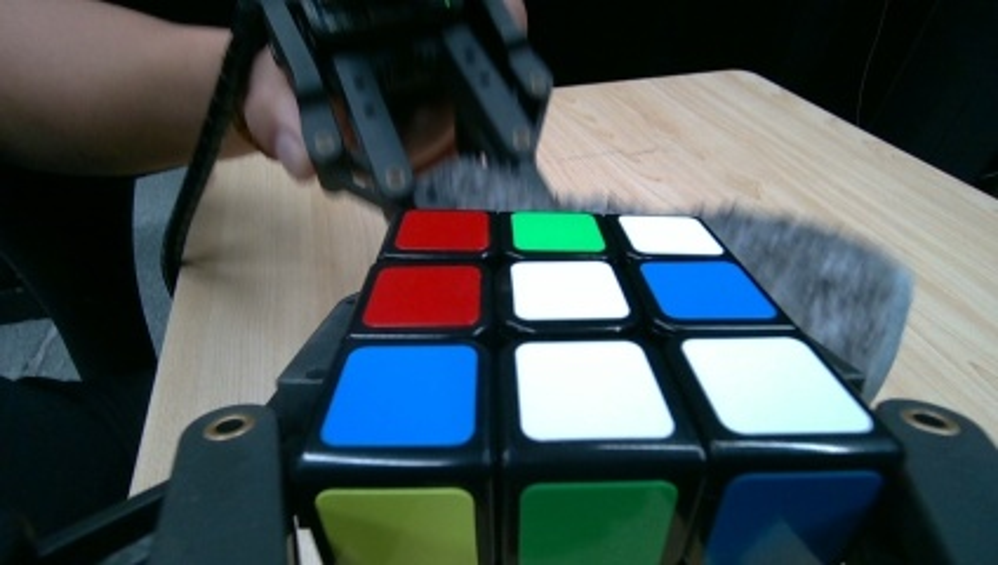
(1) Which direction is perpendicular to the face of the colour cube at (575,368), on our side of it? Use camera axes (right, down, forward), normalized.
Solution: (-0.02, -0.80, -0.59)
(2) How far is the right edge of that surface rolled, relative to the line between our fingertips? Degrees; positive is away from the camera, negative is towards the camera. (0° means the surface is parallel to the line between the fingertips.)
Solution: -2
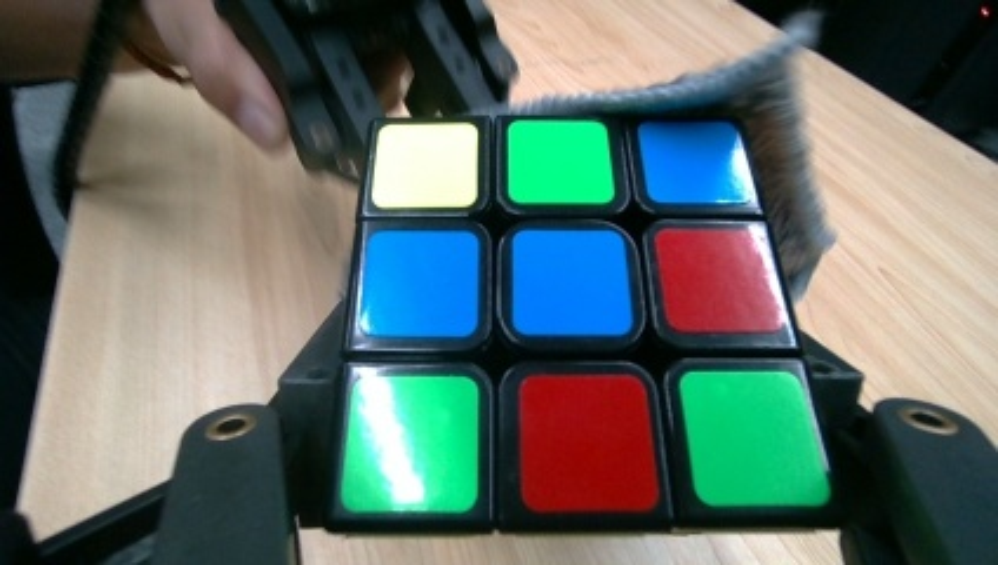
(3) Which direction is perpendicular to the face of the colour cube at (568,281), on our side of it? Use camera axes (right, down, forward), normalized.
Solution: (-0.02, -0.41, -0.91)
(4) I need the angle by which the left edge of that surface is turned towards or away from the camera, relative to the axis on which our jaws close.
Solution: 2 degrees away
